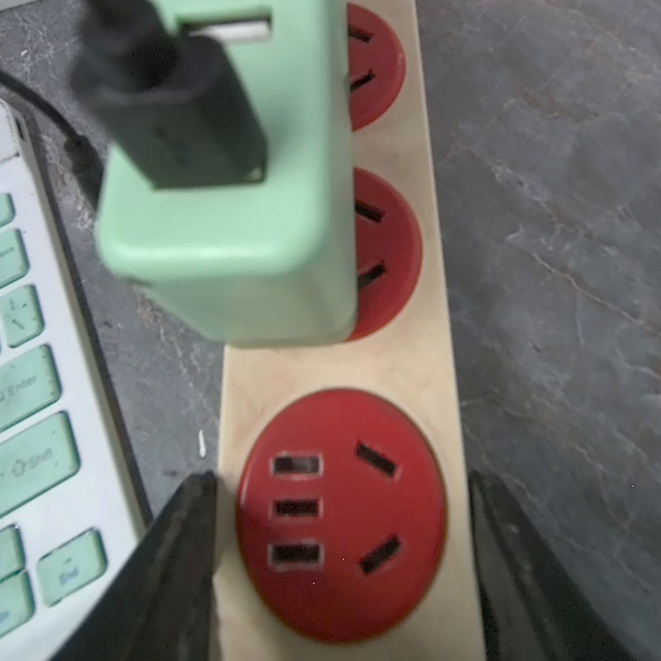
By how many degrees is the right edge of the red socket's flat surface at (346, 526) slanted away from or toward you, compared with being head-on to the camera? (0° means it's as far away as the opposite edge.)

toward by 3 deg

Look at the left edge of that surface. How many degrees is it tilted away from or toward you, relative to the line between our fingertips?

away by 3 deg

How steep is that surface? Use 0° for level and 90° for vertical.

1 deg

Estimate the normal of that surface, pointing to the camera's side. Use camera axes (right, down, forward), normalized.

(-0.08, -0.19, -0.98)

